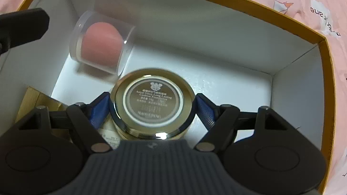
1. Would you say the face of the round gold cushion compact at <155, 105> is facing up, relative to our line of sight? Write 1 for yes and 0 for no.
1
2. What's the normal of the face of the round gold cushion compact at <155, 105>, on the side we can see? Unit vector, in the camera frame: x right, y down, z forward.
[0.12, -0.44, -0.89]
